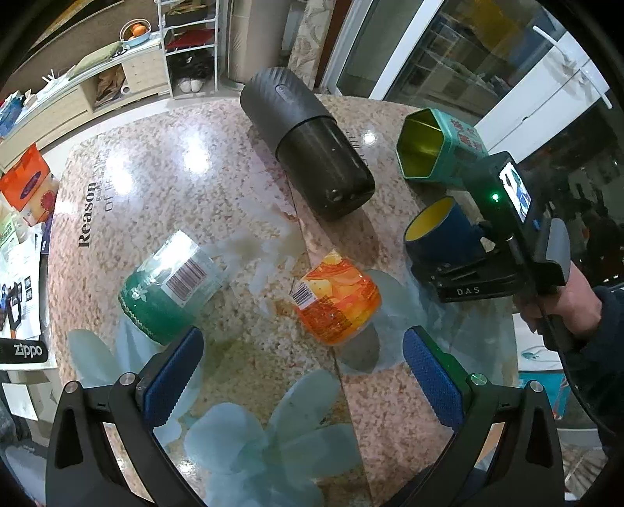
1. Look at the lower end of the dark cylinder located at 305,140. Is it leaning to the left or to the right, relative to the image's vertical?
to the right
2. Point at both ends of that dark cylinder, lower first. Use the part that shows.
350,212 and 256,74
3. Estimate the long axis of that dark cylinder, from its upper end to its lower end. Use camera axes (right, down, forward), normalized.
(0.49, 0.87, -0.01)
